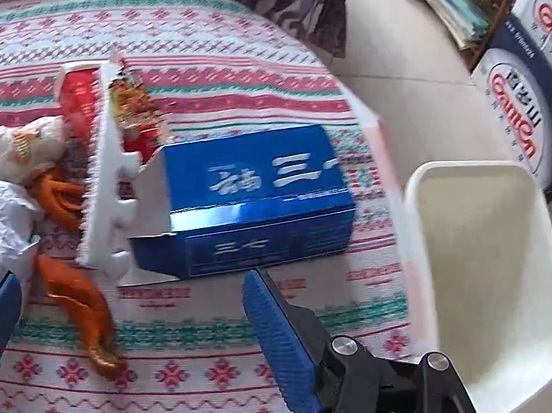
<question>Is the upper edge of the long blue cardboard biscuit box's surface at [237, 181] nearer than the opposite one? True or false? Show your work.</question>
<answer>Normal (right, down, forward): (0.22, -0.31, -0.92)
Result: false</answer>
